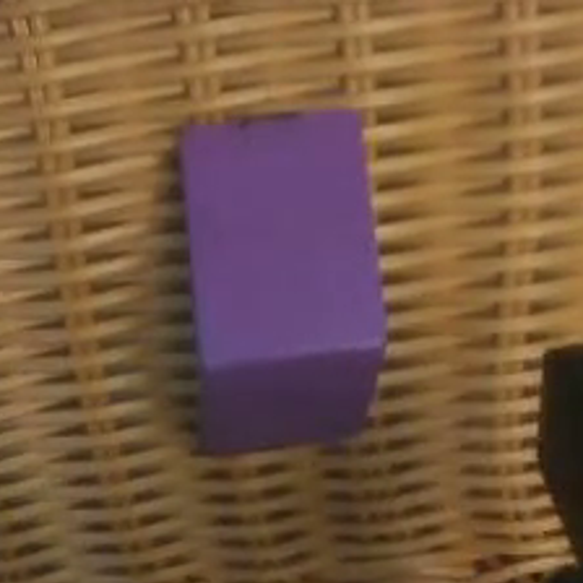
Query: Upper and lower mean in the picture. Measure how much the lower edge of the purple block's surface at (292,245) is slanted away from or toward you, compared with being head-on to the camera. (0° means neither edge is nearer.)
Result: 23° toward
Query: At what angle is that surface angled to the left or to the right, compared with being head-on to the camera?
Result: 1° left
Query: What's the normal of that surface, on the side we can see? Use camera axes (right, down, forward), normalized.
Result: x=-0.01, y=-0.36, z=-0.93
